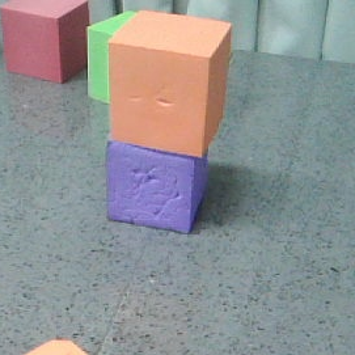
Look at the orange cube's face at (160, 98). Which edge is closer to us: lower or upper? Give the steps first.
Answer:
Normal (right, down, forward): x=-0.25, y=0.49, z=-0.83
Result: The upper edge
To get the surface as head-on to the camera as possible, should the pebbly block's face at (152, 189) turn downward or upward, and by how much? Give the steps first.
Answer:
Normal (right, down, forward): x=-0.24, y=0.48, z=-0.84
Result: Turn it upward by 31°
